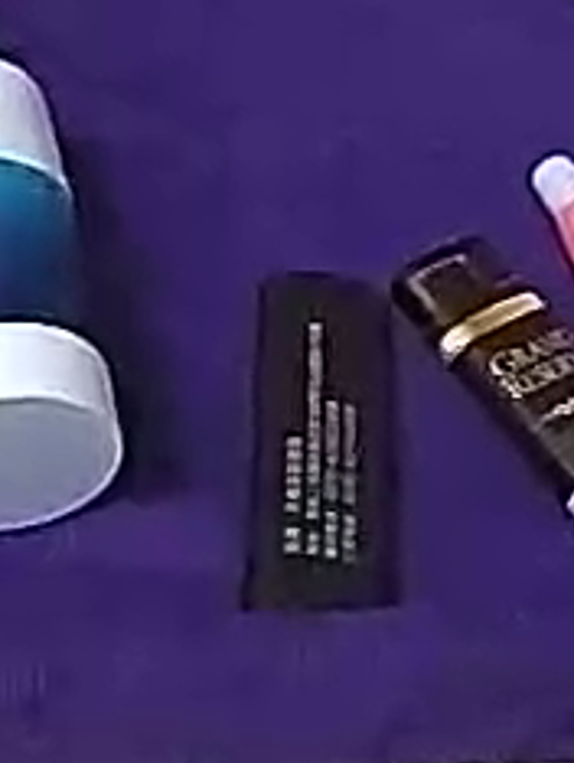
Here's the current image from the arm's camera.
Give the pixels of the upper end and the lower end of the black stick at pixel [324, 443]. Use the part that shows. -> [321, 275] and [324, 611]
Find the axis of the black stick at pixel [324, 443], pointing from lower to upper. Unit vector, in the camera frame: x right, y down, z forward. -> x=0.00, y=-0.77, z=0.64
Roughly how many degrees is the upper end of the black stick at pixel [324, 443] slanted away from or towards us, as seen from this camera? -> 38 degrees away
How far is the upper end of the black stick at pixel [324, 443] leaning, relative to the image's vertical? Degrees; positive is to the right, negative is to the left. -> -1
